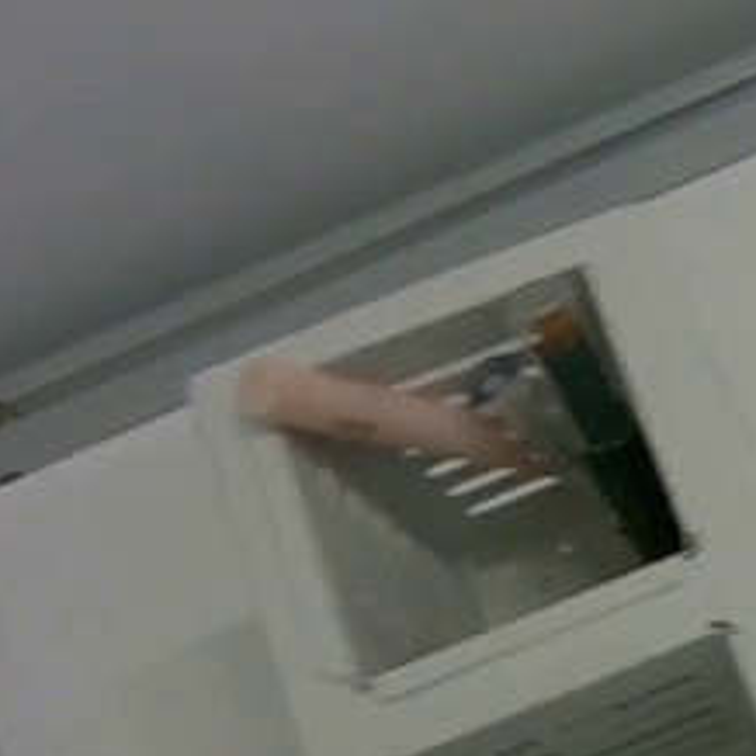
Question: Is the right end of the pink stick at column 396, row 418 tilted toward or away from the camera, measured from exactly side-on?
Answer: Away

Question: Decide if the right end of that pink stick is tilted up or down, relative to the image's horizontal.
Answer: Down

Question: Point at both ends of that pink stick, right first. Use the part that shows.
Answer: column 542, row 450 and column 237, row 384

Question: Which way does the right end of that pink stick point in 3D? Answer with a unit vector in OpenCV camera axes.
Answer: [0.84, 0.18, 0.51]

